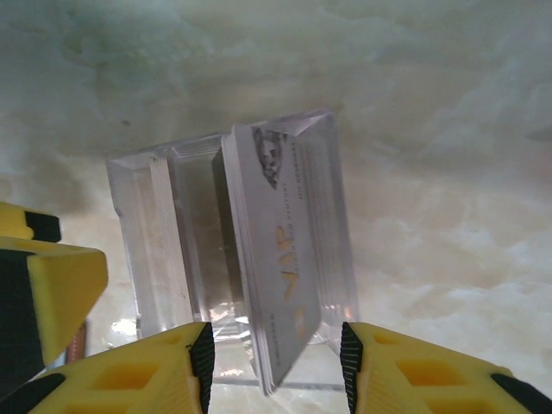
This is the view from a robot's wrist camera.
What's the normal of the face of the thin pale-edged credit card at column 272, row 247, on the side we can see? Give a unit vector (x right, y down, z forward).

[0.87, -0.11, -0.49]

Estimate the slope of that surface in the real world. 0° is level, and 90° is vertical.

70°

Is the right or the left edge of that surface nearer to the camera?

the left edge

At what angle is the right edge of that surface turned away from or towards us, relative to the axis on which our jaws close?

60° away from us

